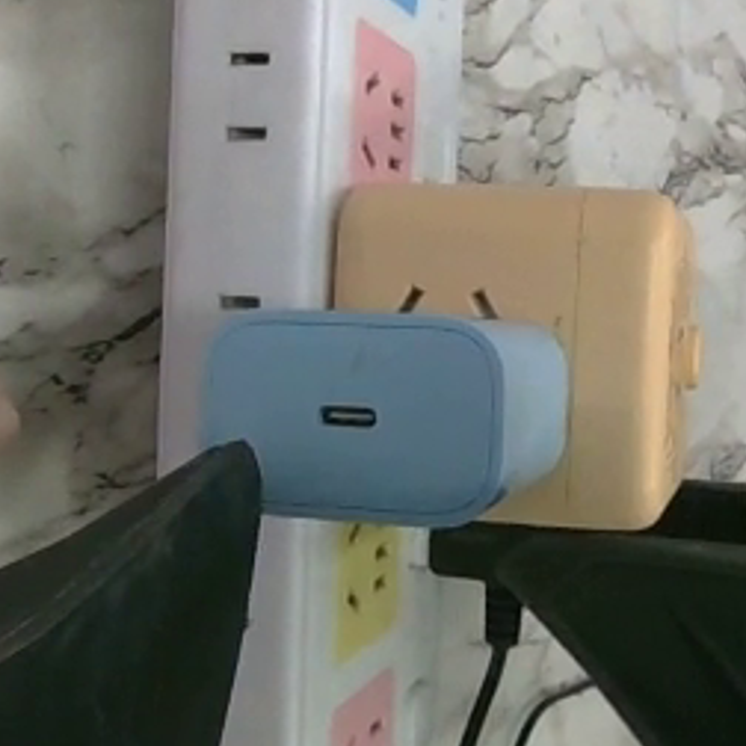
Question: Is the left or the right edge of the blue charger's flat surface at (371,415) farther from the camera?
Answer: Left

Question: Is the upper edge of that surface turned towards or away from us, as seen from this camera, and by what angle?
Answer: 4 deg towards

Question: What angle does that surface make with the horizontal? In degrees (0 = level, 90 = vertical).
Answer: 64 deg

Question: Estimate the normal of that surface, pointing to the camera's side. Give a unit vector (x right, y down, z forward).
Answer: x=-0.30, y=0.04, z=-0.95

